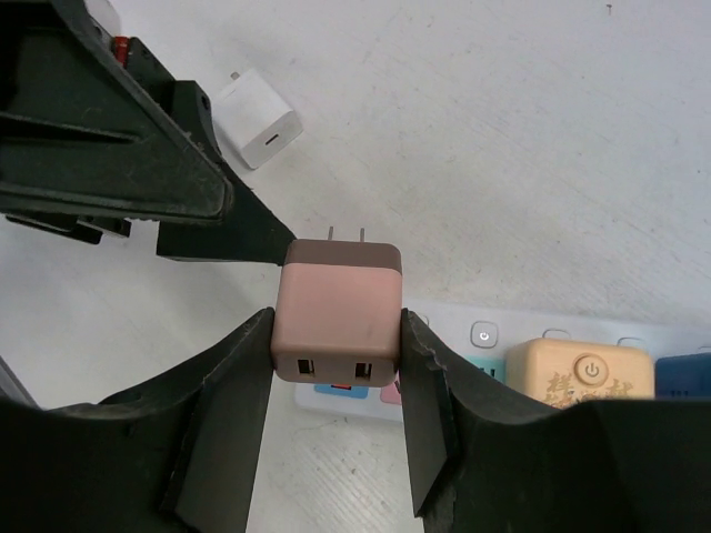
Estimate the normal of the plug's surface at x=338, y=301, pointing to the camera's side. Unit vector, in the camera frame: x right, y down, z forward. x=0.02, y=-0.58, z=-0.82
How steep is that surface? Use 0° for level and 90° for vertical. 23°.
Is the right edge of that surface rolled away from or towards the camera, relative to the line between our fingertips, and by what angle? Away from the camera by 1°.
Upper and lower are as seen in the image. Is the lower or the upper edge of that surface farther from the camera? The upper edge.
